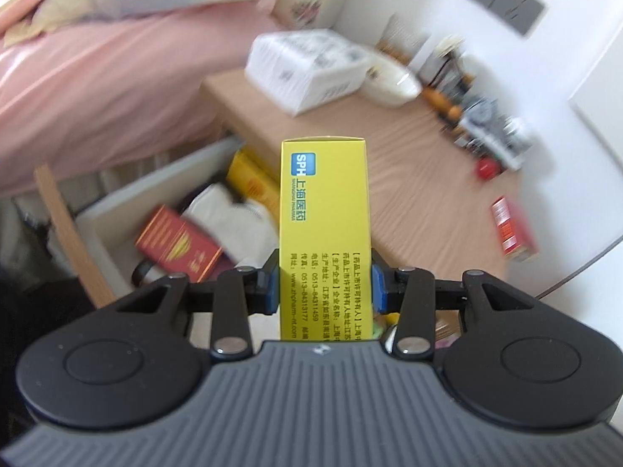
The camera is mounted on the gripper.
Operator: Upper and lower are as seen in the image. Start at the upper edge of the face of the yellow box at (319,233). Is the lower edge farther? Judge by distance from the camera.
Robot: no
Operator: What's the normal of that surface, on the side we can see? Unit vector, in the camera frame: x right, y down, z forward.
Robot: x=-0.04, y=-0.17, z=-0.99
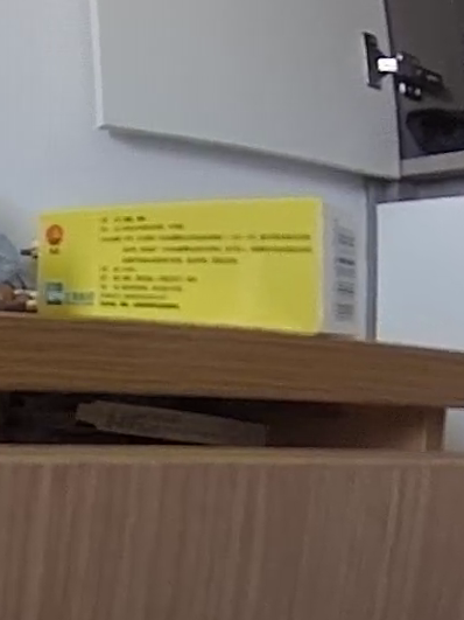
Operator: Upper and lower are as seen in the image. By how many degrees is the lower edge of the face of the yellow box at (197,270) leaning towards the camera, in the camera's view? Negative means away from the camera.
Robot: 5
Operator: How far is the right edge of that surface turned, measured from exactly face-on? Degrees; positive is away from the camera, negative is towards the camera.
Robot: -34
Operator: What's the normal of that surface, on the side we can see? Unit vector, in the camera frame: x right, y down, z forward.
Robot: x=-0.53, y=-0.05, z=-0.85
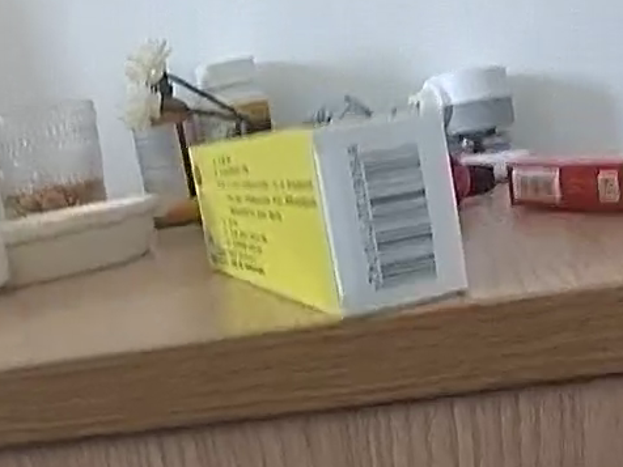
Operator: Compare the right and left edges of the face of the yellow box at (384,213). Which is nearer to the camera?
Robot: the left edge
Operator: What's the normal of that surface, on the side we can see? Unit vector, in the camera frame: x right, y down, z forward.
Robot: x=0.31, y=0.04, z=-0.95
